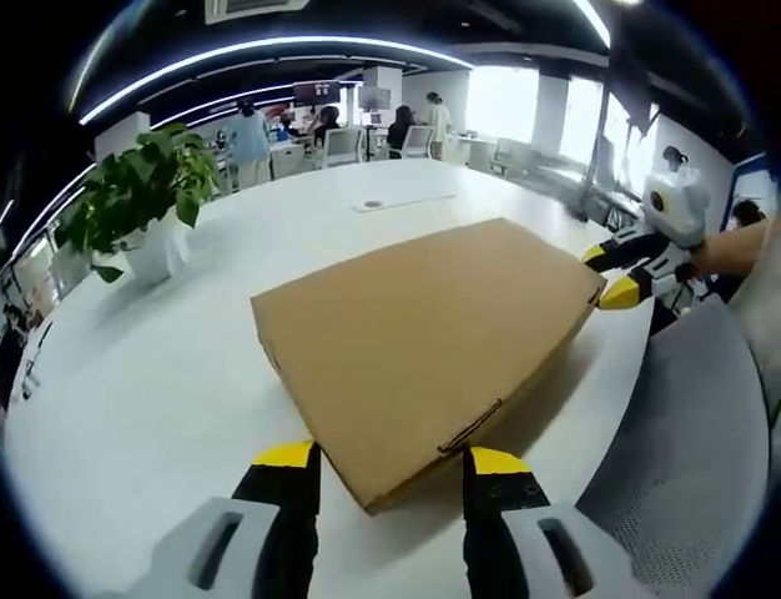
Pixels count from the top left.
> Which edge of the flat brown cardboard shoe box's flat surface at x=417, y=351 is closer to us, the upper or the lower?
Lower.
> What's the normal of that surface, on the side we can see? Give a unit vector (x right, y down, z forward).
x=0.01, y=-0.77, z=-0.64
